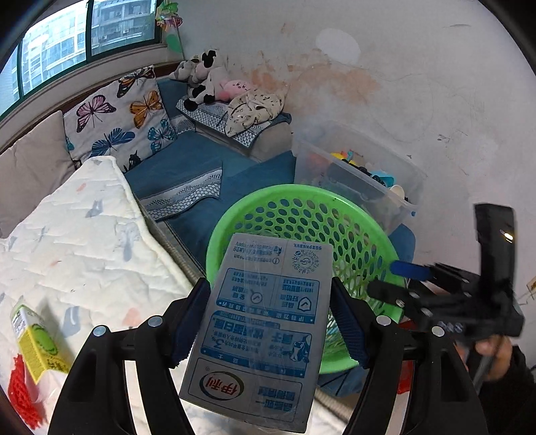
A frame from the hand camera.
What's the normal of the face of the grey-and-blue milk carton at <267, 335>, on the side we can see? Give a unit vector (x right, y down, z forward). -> (-0.05, -0.70, -0.72)
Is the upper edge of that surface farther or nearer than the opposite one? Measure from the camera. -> farther
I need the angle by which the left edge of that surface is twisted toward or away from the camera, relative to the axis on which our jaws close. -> away from the camera by 4 deg
